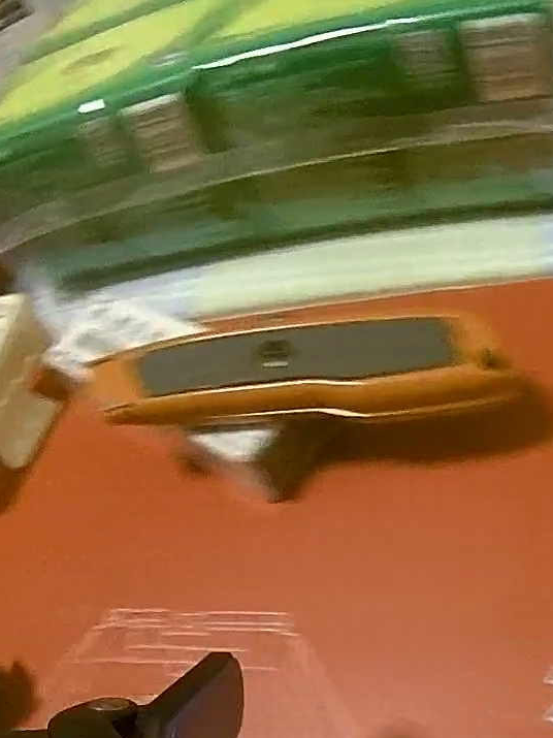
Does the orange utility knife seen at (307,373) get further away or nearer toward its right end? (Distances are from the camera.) nearer
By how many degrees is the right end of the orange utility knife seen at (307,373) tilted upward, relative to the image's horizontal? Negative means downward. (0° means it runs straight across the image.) 4
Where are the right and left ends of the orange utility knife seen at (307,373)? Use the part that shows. (522,363) and (94,390)
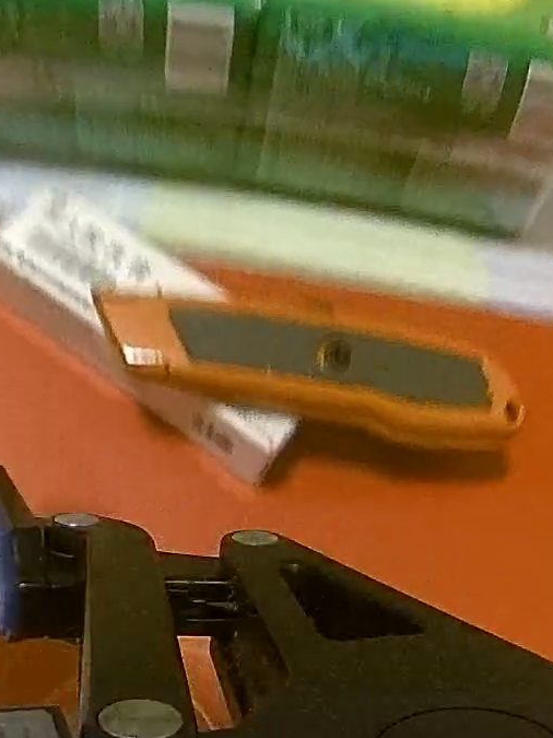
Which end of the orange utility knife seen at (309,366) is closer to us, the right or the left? left
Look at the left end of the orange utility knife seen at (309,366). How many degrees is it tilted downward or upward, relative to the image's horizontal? up by 12°
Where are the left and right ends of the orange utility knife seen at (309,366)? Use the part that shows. (89,320) and (524,411)
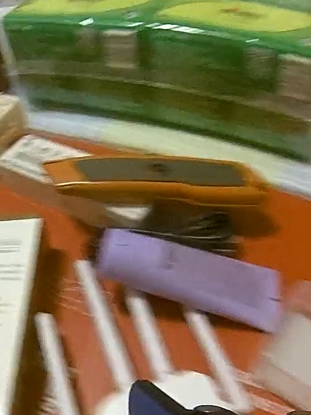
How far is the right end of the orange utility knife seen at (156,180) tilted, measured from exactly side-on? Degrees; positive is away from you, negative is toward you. 1
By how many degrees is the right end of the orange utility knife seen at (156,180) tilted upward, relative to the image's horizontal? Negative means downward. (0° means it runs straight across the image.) -3
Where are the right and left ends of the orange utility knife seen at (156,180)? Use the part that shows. (268,188) and (43,176)
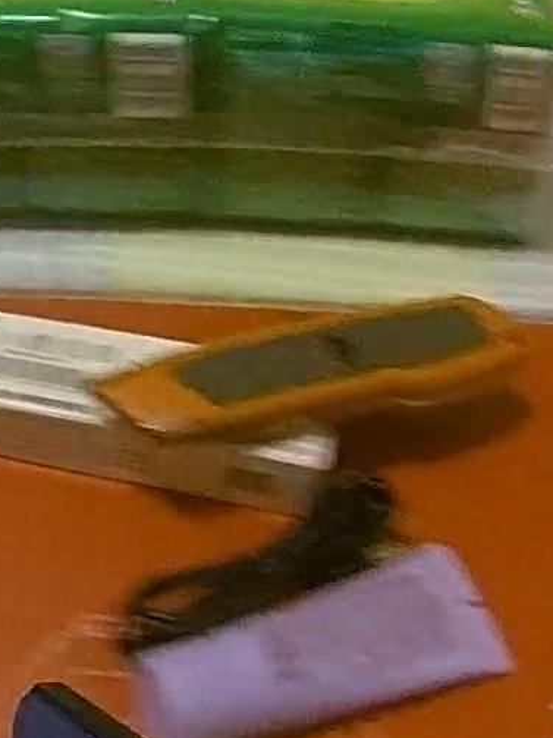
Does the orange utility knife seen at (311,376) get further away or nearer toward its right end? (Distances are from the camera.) further away
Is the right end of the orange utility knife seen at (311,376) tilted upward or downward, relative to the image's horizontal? up
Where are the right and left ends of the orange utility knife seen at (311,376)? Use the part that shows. (520,334) and (98,417)
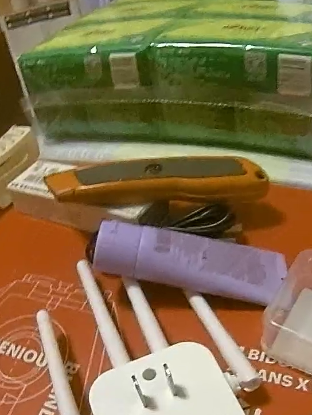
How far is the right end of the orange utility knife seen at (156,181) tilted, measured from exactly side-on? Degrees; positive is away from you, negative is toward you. -5
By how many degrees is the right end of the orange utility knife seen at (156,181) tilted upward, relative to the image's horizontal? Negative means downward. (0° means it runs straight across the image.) 2
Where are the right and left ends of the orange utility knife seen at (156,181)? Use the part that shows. (269,181) and (44,188)
